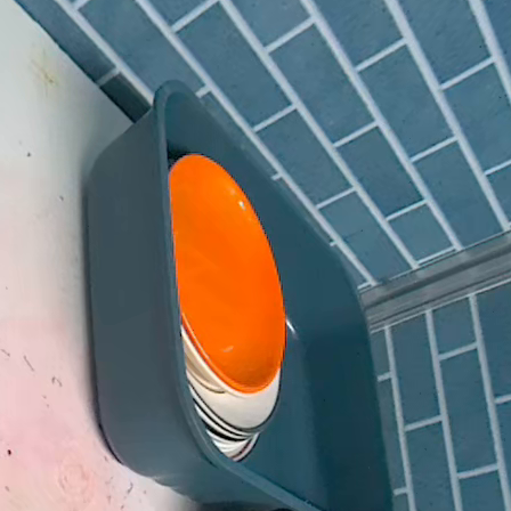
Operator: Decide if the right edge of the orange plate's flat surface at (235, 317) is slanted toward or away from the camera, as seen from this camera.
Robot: away from the camera
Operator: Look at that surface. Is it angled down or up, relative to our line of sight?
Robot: up
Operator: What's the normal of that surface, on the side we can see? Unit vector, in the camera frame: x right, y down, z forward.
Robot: x=0.82, y=-0.36, z=-0.45
